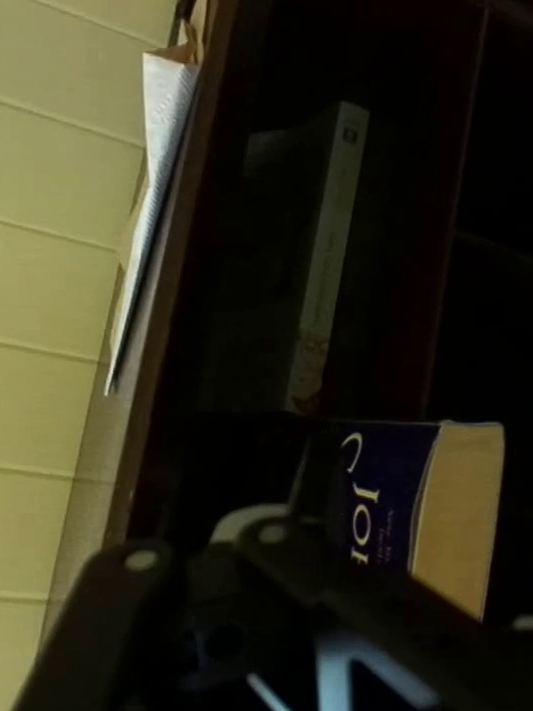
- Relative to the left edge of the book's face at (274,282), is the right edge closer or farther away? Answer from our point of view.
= Closer
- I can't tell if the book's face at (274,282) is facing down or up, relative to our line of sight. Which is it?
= Up
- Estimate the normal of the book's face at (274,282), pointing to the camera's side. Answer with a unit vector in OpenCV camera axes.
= (-0.81, -0.22, -0.55)
